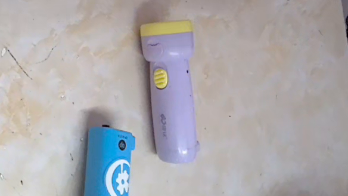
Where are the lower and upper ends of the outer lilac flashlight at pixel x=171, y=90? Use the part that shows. x=178, y=162 and x=165, y=21
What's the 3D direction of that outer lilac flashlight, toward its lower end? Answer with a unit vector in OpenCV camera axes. [0.07, 0.98, 0.16]
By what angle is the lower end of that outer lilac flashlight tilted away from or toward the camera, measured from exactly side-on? away from the camera by 9°
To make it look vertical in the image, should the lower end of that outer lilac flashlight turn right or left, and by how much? turn it left by 5°
